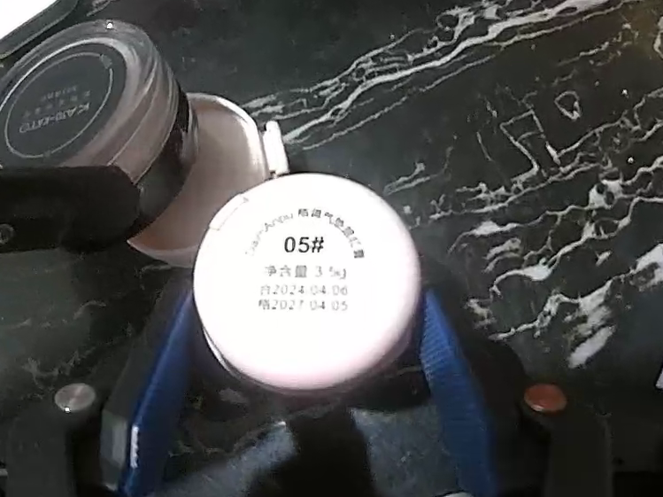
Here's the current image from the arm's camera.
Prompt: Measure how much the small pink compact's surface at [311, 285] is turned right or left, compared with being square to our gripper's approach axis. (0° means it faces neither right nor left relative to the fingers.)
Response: Left by 7°.

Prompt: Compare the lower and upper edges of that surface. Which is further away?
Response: Upper.

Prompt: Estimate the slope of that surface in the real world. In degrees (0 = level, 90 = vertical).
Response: 7°.

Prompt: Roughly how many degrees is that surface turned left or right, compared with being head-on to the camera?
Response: Left by 5°.

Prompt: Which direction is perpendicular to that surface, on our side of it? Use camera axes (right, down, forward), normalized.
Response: (-0.04, -0.32, -0.95)

